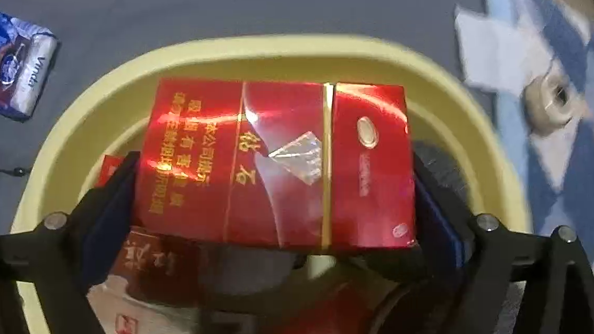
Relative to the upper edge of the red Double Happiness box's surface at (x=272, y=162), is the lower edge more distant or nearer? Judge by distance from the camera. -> nearer
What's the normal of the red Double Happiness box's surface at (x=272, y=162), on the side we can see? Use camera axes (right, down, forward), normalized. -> (0.07, -0.21, -0.98)
